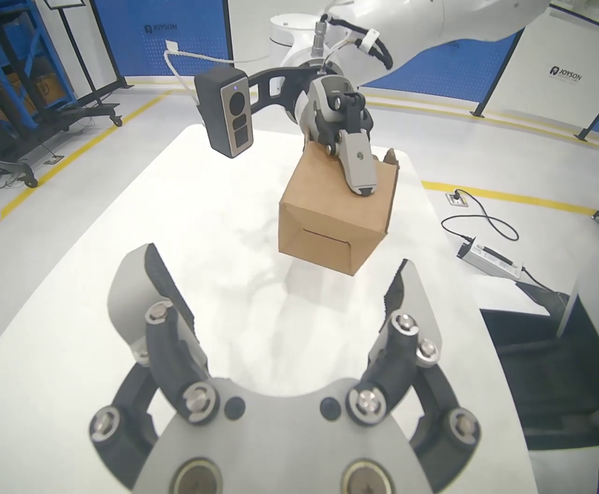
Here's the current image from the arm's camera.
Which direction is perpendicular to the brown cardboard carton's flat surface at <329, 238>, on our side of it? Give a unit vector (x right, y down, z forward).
[-0.32, 0.79, -0.52]
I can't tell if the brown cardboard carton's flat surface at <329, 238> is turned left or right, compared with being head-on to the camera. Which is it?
Left
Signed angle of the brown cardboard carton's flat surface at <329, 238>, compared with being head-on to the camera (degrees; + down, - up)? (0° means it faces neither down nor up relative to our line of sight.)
52
